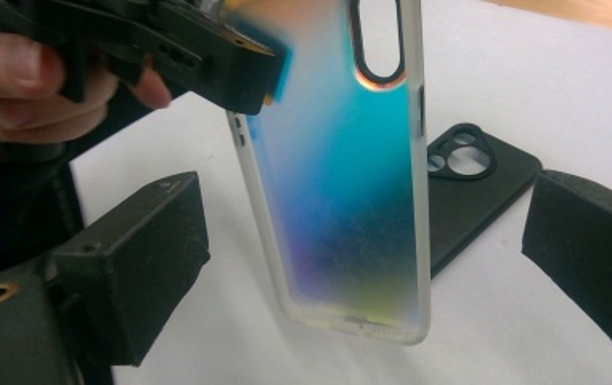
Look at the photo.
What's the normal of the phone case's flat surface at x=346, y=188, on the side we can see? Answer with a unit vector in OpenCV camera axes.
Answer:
(-0.46, 0.46, -0.76)
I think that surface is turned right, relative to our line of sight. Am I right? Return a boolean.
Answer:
False
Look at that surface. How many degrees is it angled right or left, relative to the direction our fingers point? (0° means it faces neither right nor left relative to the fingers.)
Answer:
Left by 23 degrees.
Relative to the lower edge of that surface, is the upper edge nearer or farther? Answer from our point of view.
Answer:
Nearer.
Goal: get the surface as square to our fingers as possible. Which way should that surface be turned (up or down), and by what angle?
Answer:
Turn it up by 12 degrees.
